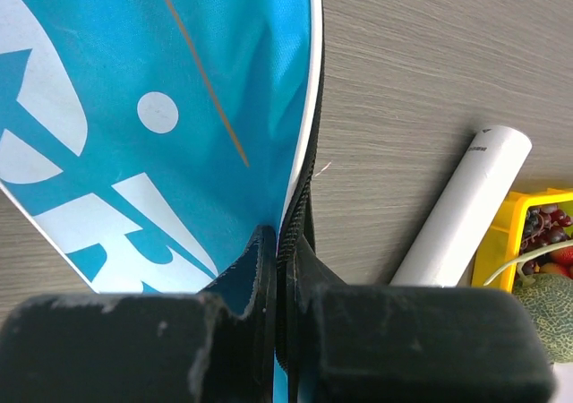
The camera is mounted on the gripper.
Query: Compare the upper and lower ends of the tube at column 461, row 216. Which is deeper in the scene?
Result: the upper end
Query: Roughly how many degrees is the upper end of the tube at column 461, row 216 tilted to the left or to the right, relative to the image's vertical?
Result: to the right by 30°
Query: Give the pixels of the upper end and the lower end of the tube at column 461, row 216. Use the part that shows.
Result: column 512, row 128 and column 413, row 298
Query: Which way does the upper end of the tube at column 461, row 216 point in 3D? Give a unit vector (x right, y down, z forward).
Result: x=0.56, y=-0.82, z=0.12
